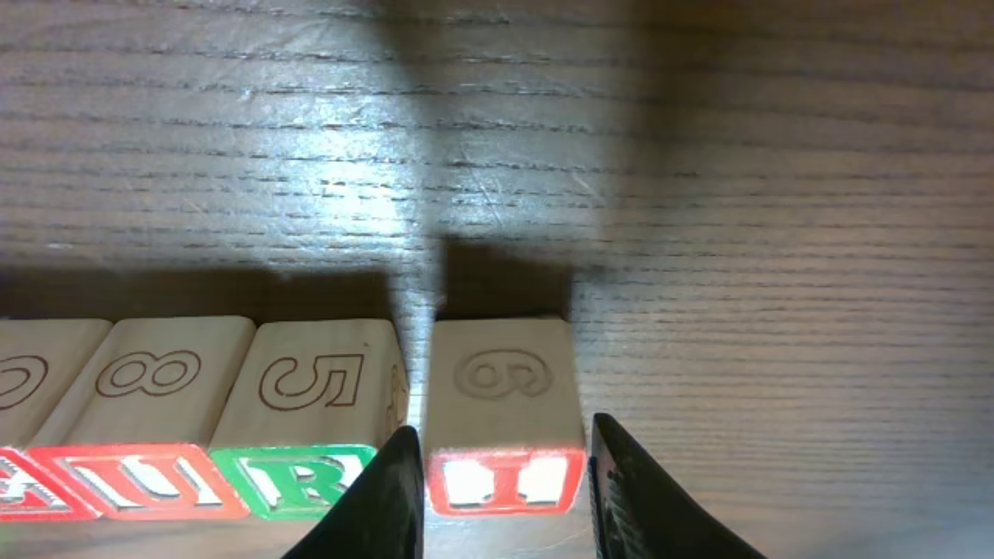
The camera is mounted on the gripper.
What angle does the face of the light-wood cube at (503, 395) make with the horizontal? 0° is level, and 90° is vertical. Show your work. Normal (right, down, forward): x=-0.02, y=-0.75, z=-0.67
Up: x=0.03, y=0.67, z=-0.74
Result: 90°
